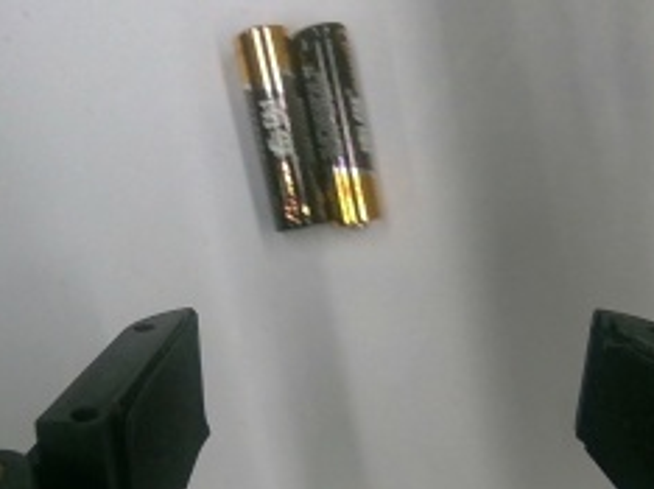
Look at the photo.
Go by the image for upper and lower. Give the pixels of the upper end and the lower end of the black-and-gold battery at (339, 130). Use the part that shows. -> (319, 24) and (358, 226)
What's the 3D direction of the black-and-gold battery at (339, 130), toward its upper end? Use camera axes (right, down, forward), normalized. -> x=-0.20, y=-0.98, z=-0.04
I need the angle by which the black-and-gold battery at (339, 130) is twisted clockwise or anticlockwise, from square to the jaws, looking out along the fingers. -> Anticlockwise by 12 deg.
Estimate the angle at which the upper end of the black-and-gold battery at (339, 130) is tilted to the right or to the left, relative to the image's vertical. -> To the left by 11 deg.
